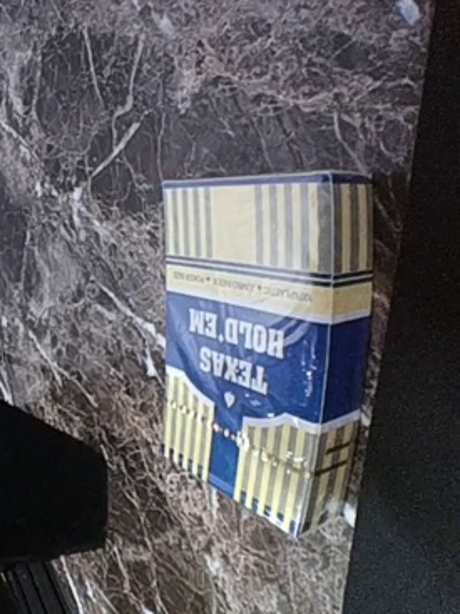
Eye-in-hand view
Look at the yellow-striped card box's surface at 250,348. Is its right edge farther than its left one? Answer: nope
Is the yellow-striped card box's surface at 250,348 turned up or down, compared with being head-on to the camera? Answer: down
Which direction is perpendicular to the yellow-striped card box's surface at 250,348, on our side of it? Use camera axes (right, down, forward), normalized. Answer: x=-0.72, y=0.12, z=-0.68
